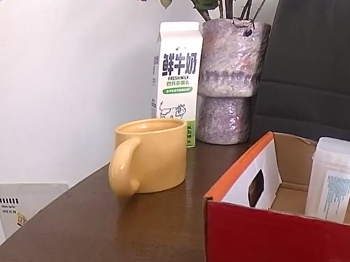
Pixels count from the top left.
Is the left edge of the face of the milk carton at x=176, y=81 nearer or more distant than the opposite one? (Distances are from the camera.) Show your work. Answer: Normal (right, down, forward): x=0.22, y=0.17, z=-0.96
Result: Nearer.
